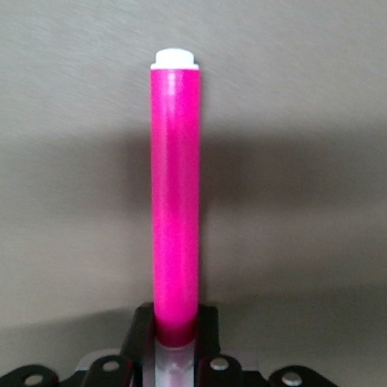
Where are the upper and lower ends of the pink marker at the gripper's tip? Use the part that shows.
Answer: x=177, y=49 and x=174, y=347
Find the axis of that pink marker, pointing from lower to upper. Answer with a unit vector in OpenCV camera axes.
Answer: (0.02, -0.96, -0.27)
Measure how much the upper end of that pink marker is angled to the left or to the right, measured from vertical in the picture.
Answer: right by 1°
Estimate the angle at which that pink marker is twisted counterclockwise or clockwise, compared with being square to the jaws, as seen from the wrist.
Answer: CW by 2°
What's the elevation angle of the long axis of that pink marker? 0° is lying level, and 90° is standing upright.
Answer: 2°
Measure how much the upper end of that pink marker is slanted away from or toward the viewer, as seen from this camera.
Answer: toward by 18°
